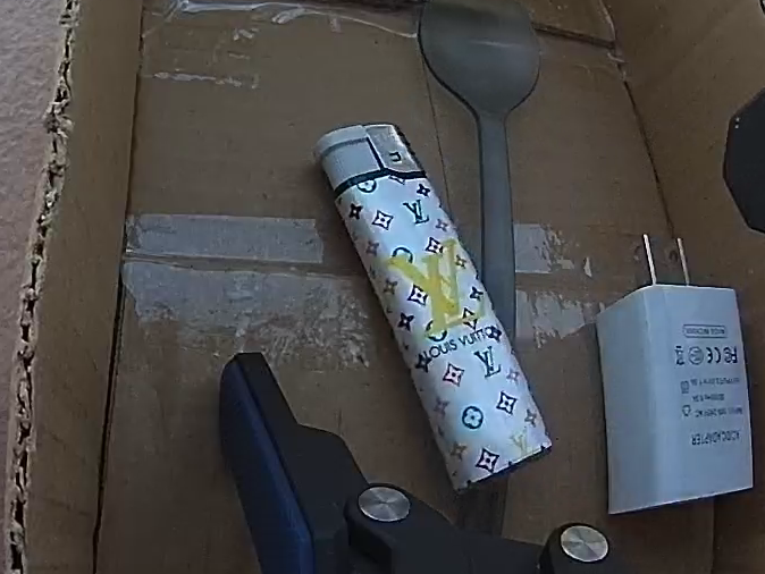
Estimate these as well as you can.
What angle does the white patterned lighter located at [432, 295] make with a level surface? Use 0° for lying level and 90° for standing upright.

4 deg

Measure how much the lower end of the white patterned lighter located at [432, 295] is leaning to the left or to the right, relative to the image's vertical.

25 deg to the right

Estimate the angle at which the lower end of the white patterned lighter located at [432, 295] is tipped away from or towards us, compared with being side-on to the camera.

15 deg towards us

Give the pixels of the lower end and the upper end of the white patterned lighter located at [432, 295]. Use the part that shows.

[504, 471] and [345, 123]

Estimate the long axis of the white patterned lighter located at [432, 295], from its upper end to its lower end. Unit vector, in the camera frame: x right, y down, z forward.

[0.41, 0.87, -0.29]

